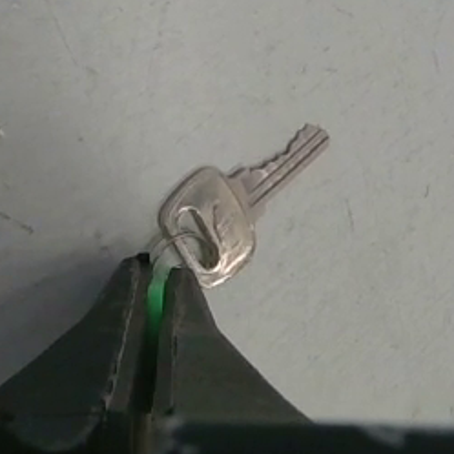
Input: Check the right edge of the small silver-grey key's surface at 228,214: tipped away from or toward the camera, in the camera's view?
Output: Away from the camera.
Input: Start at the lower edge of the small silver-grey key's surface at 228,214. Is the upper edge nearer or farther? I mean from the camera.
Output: Nearer.
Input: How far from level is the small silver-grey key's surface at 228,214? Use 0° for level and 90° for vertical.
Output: 1 degree.
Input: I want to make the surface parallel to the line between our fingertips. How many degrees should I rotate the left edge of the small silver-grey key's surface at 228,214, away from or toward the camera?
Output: Turn it away from the camera by 40 degrees.
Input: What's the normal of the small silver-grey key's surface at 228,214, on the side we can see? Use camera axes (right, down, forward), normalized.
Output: (0.67, 0.23, -0.70)
